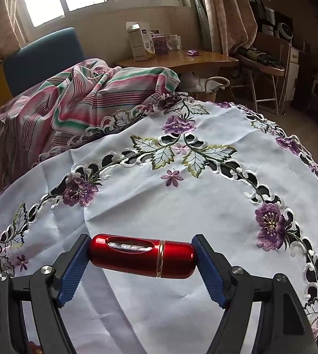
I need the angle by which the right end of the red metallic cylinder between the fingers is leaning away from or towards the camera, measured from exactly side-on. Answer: Towards the camera by 4°.
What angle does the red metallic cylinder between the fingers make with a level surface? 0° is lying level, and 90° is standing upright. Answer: 9°.
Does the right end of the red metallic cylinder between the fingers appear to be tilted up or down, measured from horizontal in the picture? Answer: Down.
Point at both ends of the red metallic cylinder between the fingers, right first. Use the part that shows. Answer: column 195, row 263 and column 88, row 246
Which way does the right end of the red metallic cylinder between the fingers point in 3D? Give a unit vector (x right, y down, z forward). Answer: [0.99, 0.12, -0.03]
